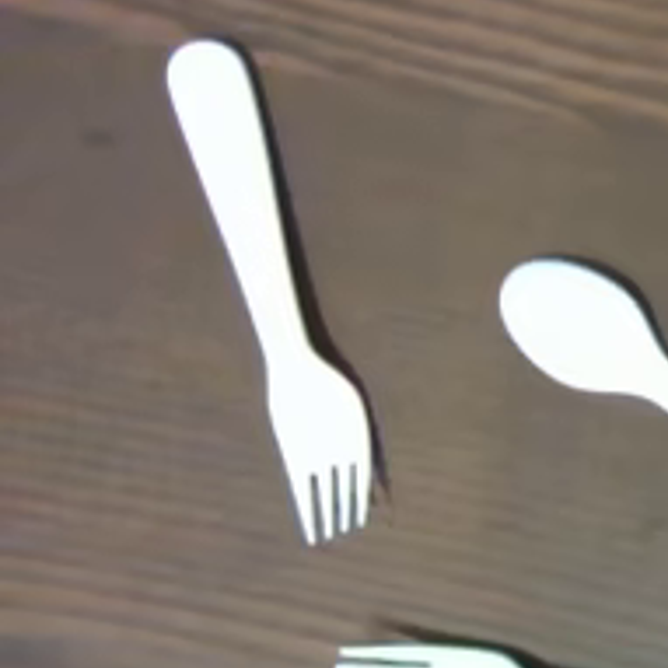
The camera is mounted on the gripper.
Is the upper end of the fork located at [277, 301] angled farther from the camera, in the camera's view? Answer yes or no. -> Yes
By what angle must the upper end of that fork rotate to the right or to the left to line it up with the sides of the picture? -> Turn it 18° right
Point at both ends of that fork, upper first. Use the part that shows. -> [193, 40] and [351, 535]
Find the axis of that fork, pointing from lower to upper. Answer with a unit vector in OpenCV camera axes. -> [-0.22, -0.93, 0.30]
